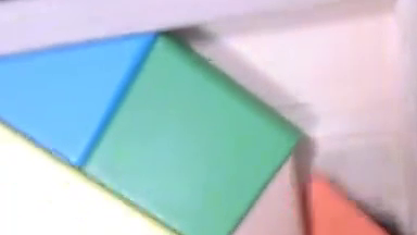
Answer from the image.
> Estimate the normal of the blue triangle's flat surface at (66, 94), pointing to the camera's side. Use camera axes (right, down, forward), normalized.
[-0.25, 0.15, -0.96]
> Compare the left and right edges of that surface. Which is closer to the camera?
right
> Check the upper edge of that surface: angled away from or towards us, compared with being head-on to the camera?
towards
